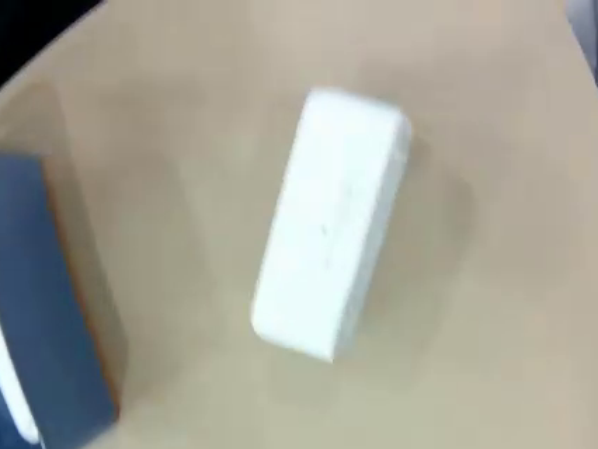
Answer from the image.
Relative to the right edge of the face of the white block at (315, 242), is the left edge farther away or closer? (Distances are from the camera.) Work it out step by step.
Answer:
Normal (right, down, forward): (-0.33, 0.02, -0.94)
Result: farther away
